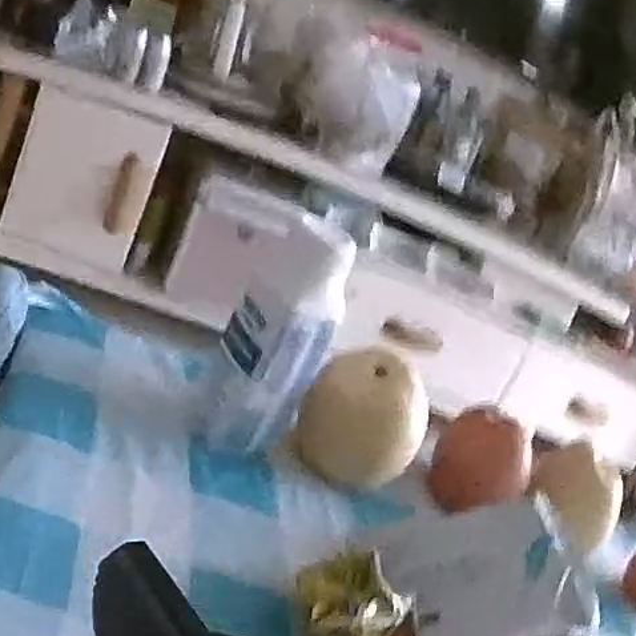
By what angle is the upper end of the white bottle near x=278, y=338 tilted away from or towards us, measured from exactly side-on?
towards us by 18 degrees

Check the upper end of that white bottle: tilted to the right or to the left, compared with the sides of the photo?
to the right

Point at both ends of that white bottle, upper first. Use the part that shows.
x=322, y=219 and x=226, y=453

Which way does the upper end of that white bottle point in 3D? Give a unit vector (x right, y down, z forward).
x=0.39, y=-0.88, z=-0.27

